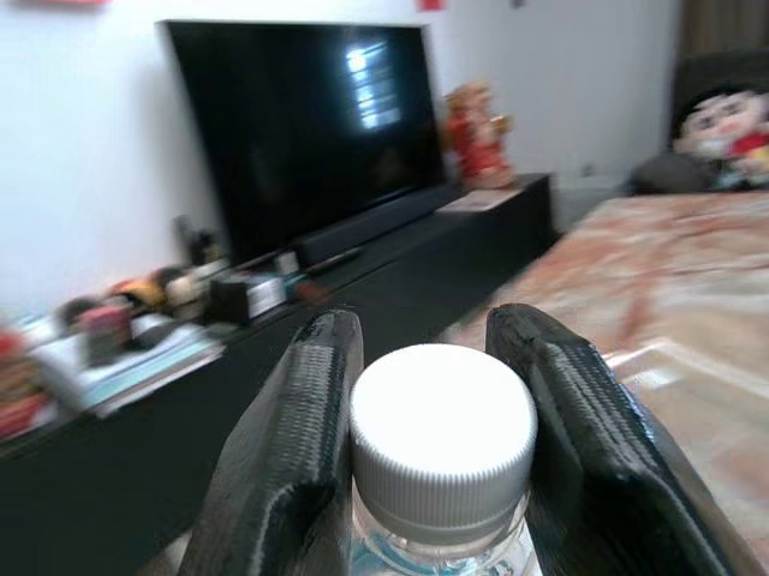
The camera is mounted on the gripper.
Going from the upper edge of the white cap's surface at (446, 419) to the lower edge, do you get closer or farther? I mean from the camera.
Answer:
Closer
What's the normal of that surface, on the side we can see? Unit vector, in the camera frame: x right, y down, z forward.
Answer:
x=-0.08, y=-0.85, z=-0.53
